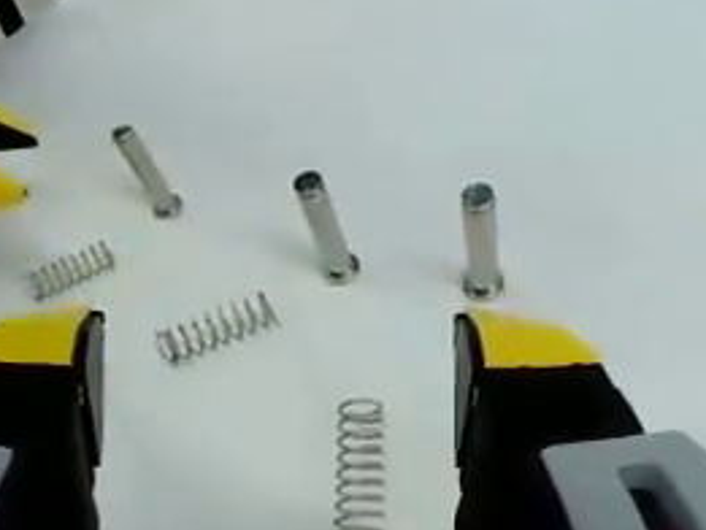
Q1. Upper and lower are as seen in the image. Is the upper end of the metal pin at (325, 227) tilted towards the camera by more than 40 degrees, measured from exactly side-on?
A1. Yes.

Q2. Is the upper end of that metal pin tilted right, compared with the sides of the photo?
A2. No.

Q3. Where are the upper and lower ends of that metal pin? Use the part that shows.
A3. (305, 172) and (344, 282)

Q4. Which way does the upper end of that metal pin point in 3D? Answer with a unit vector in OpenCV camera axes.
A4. x=-0.19, y=-0.57, z=-0.80

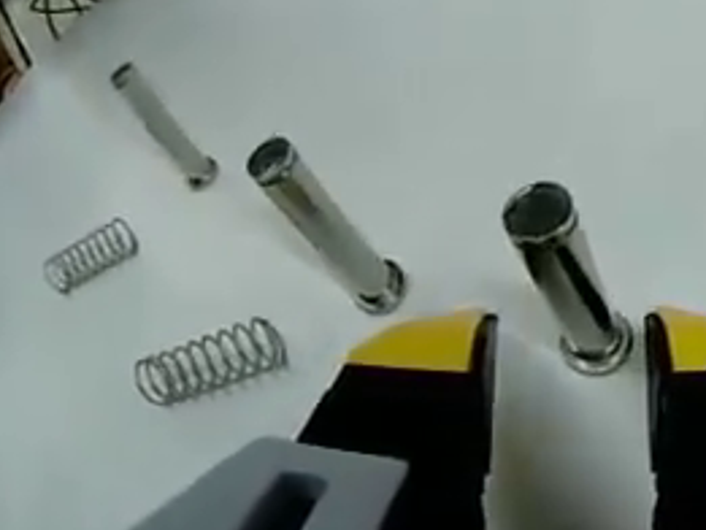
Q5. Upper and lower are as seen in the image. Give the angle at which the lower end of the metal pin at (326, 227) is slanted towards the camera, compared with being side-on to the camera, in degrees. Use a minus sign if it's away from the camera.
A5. -46

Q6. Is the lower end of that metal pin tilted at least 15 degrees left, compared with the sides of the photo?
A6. No.

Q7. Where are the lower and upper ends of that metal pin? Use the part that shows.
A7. (395, 308) and (262, 143)

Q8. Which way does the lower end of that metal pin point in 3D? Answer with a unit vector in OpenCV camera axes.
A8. x=0.43, y=0.50, z=0.75

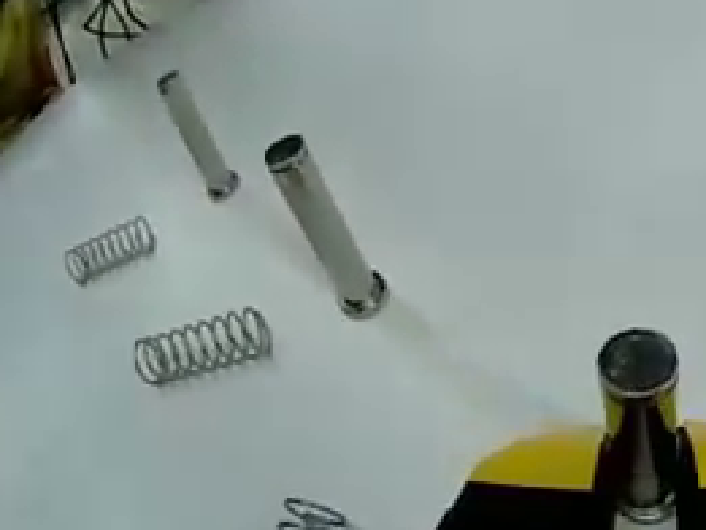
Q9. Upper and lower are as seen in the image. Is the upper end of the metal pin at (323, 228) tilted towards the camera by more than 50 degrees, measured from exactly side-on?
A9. No.

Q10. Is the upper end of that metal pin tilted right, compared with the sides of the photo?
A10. No.

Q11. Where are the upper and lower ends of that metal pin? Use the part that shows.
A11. (279, 139) and (373, 313)

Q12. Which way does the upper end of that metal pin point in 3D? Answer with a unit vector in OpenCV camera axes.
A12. x=-0.37, y=-0.64, z=-0.67

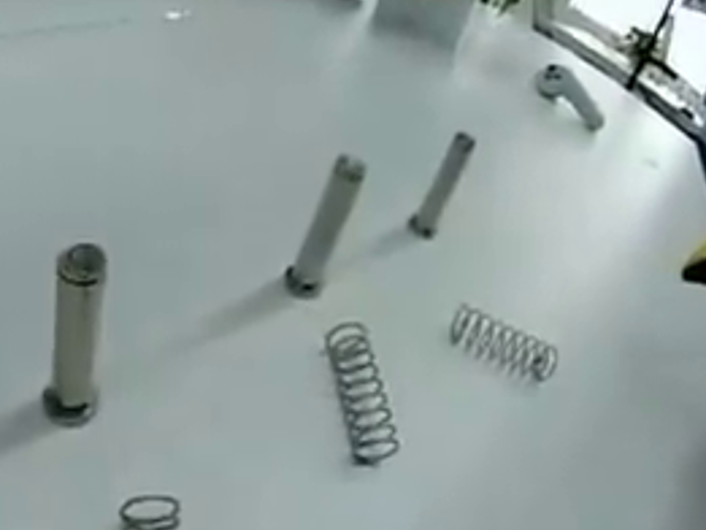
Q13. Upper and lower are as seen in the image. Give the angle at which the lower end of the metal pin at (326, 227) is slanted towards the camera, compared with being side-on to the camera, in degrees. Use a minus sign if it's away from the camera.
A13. -32

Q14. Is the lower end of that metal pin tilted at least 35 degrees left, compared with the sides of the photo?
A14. No.

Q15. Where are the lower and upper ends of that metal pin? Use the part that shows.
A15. (296, 296) and (354, 158)

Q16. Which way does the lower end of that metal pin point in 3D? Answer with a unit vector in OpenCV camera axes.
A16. x=-0.37, y=0.74, z=0.55

